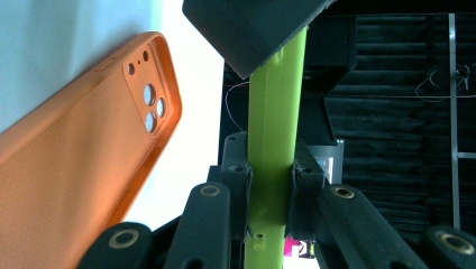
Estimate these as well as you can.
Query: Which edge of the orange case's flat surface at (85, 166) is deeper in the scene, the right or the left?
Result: right
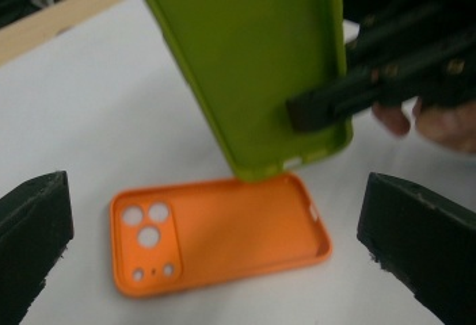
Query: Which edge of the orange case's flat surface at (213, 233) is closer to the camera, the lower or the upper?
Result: lower
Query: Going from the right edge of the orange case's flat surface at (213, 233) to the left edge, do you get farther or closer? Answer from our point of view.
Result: closer
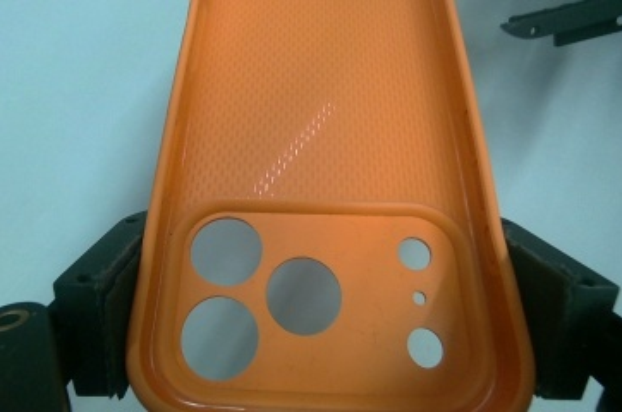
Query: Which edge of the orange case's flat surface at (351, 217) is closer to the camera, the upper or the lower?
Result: lower
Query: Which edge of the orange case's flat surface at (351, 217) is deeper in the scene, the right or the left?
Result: right
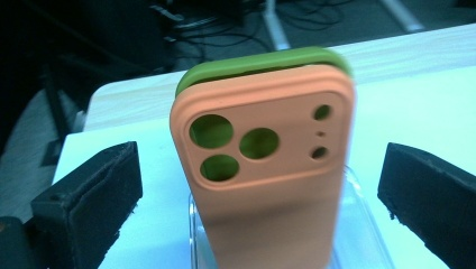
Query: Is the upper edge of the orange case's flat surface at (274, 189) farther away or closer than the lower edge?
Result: closer
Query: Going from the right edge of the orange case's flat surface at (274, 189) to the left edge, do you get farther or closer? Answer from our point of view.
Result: closer
